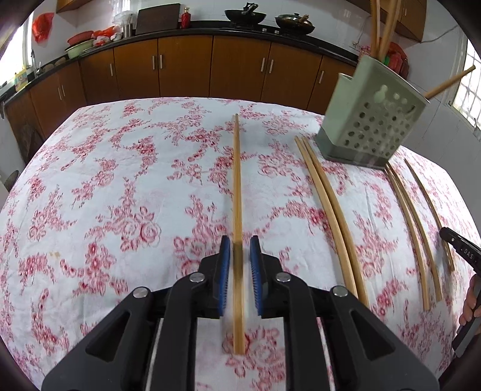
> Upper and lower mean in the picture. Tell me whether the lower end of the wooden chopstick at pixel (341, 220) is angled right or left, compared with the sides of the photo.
Right
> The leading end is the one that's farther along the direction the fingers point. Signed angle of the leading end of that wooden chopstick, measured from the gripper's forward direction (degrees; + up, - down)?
36
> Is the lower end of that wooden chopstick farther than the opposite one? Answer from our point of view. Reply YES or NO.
NO
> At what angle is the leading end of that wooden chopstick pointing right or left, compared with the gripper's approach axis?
4° left
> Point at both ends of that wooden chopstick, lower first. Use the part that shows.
(364, 308) and (302, 136)
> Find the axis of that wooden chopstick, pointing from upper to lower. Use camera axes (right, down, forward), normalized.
x=0.06, y=0.78, z=-0.62
